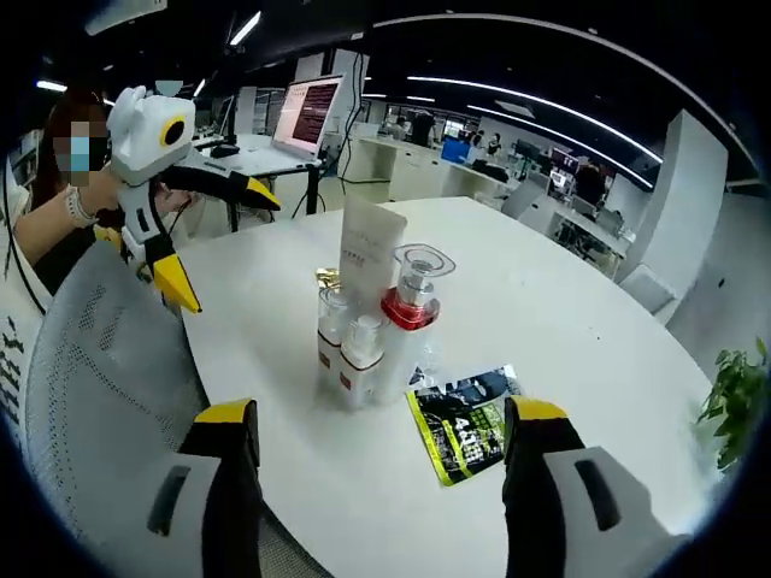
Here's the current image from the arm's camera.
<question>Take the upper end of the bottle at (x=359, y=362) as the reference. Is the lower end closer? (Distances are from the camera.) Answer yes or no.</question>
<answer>No.</answer>
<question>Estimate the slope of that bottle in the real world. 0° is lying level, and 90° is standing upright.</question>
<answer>82 degrees.</answer>
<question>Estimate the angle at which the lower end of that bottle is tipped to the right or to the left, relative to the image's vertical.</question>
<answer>Left by 7 degrees.</answer>
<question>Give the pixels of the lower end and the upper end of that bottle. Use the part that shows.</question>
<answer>(x=354, y=410) and (x=365, y=314)</answer>
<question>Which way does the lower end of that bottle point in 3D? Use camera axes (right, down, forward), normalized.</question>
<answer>(-0.14, 0.86, 0.48)</answer>
